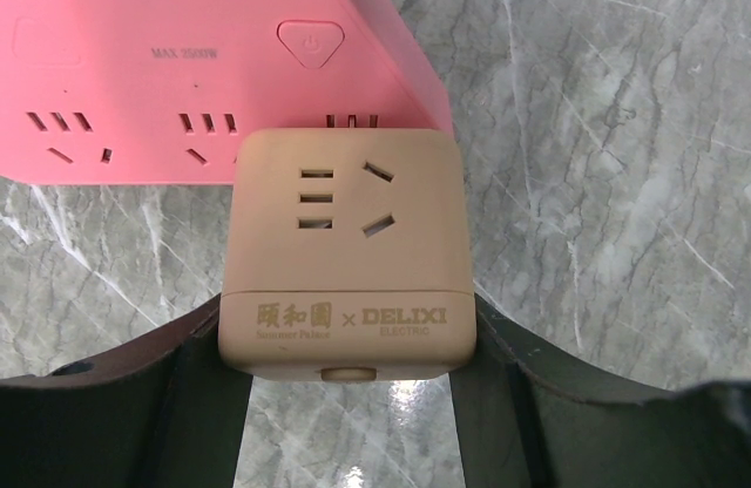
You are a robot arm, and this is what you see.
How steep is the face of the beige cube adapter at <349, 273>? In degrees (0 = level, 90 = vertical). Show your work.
Normal (right, down, forward): x=0.04, y=-0.29, z=-0.96
Up: x=0.08, y=0.10, z=-0.99
Result: 23°.
